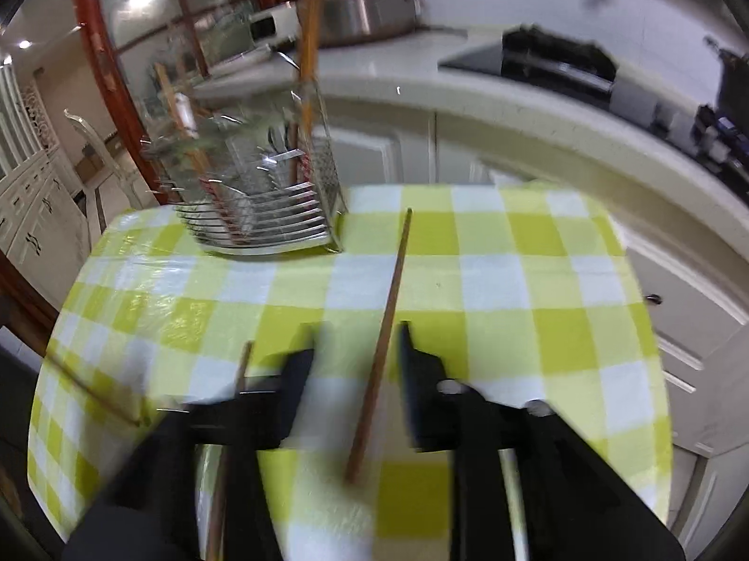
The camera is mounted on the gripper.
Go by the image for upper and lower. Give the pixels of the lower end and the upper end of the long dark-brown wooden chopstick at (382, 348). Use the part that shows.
(350, 484) and (410, 208)
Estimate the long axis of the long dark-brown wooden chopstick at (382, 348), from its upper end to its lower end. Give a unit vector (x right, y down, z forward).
x=-0.21, y=0.82, z=-0.54
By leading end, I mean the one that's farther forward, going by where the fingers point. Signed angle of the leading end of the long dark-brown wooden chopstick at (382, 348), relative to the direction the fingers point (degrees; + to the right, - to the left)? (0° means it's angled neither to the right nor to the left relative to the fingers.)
15
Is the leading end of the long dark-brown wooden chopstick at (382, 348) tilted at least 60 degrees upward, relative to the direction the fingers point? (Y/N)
N
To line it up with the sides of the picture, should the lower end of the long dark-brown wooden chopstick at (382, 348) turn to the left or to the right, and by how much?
Turn it 12 degrees to the right
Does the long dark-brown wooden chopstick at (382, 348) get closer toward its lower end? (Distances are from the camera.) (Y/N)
Y
